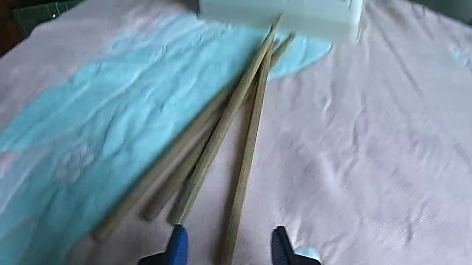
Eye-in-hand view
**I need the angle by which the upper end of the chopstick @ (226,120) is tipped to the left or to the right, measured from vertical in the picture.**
Right by 27°.

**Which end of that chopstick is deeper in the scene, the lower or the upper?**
Upper.

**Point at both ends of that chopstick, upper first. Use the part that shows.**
(280,16) and (173,224)

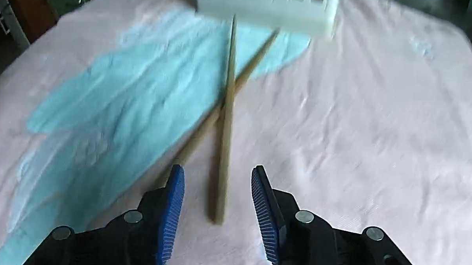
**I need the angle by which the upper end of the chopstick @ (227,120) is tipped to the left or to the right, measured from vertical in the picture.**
Right by 4°.

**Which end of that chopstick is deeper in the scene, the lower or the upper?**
Upper.

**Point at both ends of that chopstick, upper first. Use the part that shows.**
(234,15) and (218,224)

